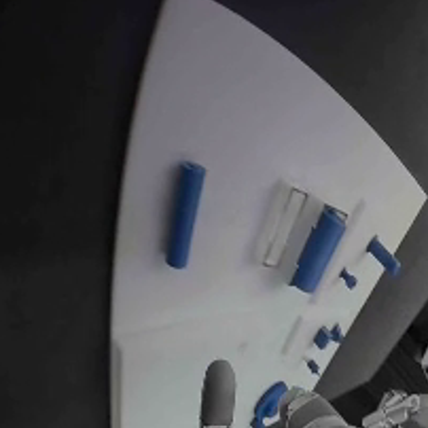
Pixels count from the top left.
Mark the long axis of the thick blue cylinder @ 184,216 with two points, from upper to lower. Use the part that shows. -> 194,163 and 175,268
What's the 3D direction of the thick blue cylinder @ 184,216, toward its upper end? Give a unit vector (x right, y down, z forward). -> (0.24, -0.91, -0.32)
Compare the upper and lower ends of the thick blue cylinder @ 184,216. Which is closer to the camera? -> upper
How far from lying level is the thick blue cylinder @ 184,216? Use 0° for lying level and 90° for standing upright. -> 1°
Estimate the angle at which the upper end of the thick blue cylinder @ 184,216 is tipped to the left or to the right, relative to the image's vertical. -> right by 10°
